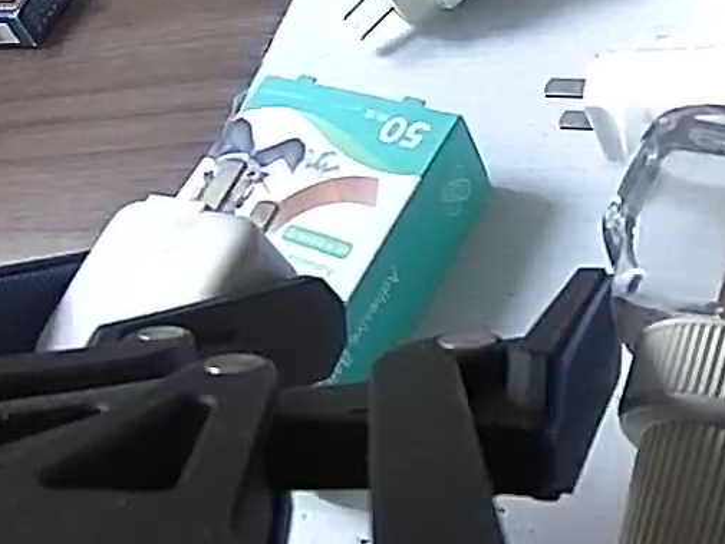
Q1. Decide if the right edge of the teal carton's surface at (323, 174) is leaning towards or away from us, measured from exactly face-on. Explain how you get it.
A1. Normal (right, down, forward): x=-0.36, y=-0.56, z=-0.75
Result: Towards.

